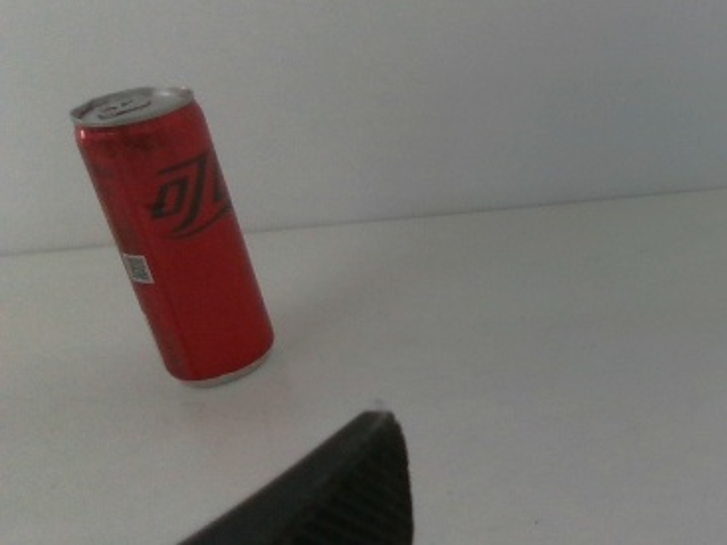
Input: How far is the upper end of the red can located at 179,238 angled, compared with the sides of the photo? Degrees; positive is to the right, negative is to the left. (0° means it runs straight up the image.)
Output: -18
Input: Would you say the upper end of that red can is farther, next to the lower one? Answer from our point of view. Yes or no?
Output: no
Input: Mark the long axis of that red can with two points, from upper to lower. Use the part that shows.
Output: 129,90 and 226,380
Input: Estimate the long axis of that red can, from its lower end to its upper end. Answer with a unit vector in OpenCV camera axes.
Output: [-0.20, -0.88, -0.42]
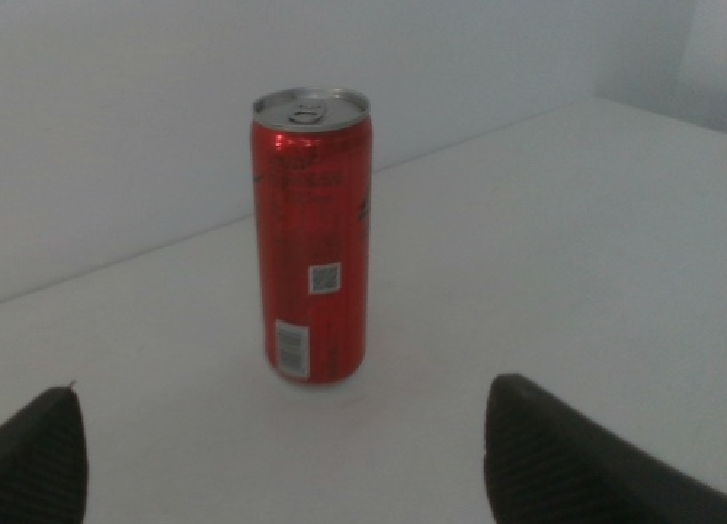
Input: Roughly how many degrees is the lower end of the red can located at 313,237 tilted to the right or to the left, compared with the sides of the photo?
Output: 1 degree to the right
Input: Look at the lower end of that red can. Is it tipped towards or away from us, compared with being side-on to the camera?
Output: away from us
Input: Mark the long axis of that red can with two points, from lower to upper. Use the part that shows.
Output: 316,383 and 310,87
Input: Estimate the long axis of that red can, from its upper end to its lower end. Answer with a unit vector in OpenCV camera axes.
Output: [-0.02, 0.83, 0.56]
